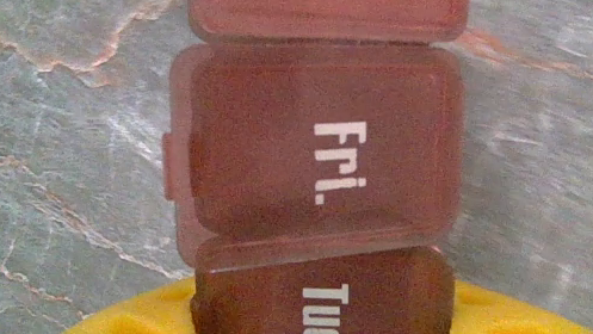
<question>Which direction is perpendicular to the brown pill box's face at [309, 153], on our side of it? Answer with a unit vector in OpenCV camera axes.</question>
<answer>(-0.14, 0.22, -0.97)</answer>
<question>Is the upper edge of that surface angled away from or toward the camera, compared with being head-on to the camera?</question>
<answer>Toward the camera.</answer>
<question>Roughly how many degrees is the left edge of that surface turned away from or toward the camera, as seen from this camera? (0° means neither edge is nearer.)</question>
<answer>7 degrees away from the camera.</answer>
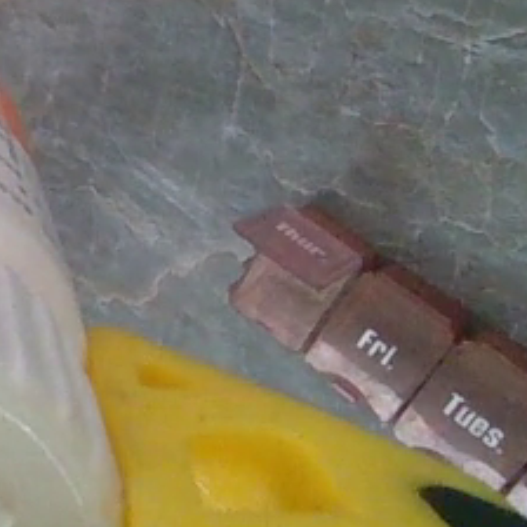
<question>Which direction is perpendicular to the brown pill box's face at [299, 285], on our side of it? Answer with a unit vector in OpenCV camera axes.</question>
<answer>(-0.37, 0.30, -0.88)</answer>
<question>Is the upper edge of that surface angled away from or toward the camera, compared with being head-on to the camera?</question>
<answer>Toward the camera.</answer>
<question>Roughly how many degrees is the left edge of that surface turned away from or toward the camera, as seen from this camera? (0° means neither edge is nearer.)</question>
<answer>21 degrees away from the camera.</answer>
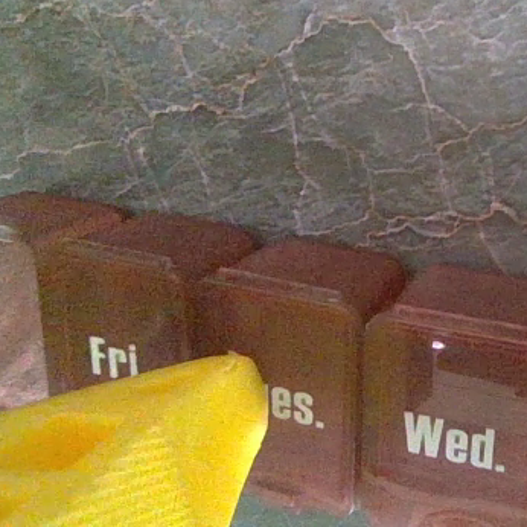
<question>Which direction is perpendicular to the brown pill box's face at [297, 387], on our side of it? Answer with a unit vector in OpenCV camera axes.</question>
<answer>(-0.56, 0.33, -0.76)</answer>
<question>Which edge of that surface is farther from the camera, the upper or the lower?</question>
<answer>The lower edge.</answer>
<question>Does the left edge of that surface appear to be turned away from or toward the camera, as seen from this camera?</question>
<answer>Away from the camera.</answer>
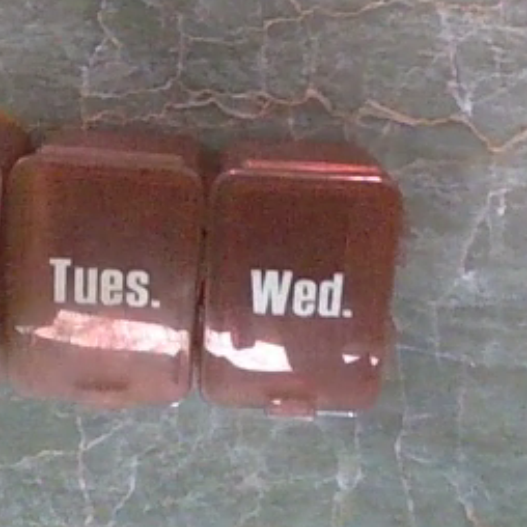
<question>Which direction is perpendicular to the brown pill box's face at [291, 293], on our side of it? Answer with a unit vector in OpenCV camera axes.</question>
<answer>(0.05, 0.34, -0.94)</answer>
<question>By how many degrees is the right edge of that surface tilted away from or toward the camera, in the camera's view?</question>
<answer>5 degrees away from the camera.</answer>
